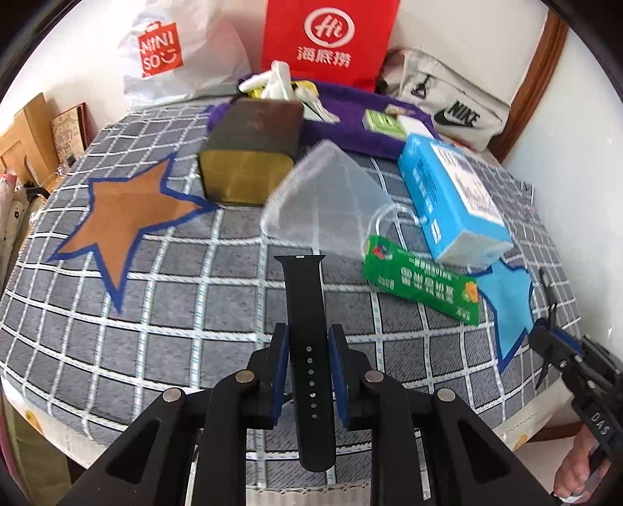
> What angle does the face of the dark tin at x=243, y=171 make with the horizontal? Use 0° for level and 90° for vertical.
89°
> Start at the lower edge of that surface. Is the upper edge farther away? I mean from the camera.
No
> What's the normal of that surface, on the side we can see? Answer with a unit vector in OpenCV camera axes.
[-0.04, 0.84, -0.55]
